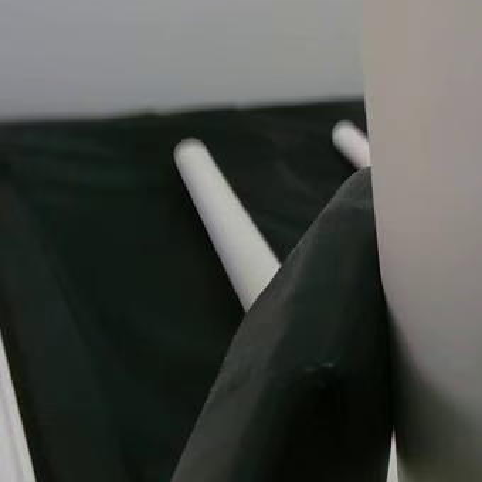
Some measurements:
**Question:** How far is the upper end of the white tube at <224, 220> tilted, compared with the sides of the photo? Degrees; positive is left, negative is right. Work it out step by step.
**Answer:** Ends: upper <185, 139>; lower <263, 300>
Result: 26

